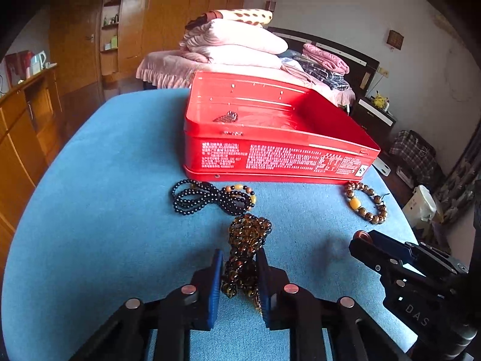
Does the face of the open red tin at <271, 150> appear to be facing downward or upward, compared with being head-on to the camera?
downward

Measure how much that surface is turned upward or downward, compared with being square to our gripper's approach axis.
downward by 38 degrees

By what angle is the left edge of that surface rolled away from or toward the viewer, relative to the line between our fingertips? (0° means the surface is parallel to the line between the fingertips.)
toward the viewer by 8 degrees

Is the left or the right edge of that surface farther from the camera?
the right edge

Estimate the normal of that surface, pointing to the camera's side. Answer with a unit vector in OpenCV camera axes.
(0.15, 0.70, -0.70)

